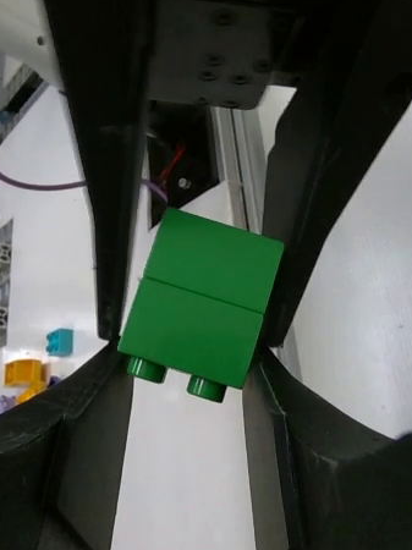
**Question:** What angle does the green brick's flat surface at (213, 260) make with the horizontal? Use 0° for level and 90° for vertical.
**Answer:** 48°

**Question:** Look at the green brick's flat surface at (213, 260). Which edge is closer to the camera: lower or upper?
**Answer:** lower

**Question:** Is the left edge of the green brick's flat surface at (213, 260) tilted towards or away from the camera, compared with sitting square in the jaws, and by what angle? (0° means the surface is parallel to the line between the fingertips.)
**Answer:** 3° towards

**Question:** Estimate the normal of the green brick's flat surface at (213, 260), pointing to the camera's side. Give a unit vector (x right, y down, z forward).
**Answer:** [0.05, -0.23, -0.97]

